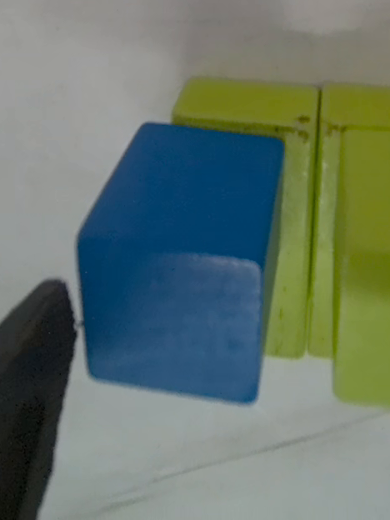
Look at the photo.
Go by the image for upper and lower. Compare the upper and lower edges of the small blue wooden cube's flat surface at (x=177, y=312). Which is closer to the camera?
The upper edge
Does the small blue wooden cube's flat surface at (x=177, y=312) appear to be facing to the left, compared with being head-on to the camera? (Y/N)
Y
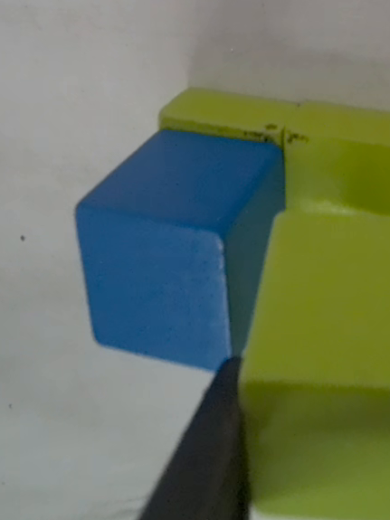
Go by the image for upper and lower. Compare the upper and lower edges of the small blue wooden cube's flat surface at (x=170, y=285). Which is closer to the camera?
The upper edge
